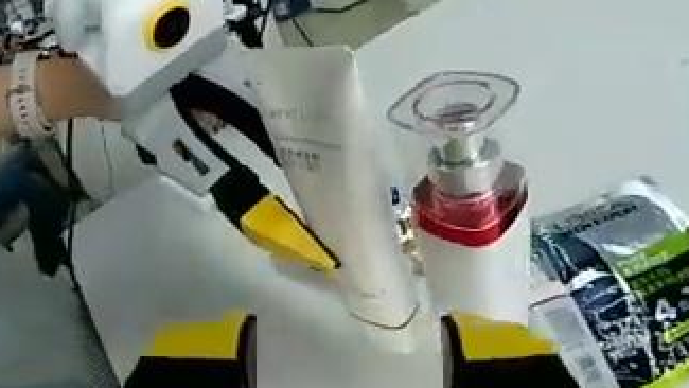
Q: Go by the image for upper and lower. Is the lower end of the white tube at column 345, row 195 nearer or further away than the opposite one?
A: further away
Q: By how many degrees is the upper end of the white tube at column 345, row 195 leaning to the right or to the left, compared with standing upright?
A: 0 deg
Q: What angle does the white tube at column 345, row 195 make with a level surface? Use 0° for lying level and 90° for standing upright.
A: 84 deg
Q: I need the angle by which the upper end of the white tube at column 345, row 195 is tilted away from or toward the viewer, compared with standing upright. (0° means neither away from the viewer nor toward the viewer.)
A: 6 deg away from the viewer
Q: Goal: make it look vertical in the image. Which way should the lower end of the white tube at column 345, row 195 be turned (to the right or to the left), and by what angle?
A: turn it 20 deg to the left
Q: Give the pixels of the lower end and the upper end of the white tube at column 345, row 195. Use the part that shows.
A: column 404, row 349 and column 289, row 38
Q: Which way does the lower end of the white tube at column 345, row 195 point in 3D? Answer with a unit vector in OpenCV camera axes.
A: (0.30, 0.82, 0.49)
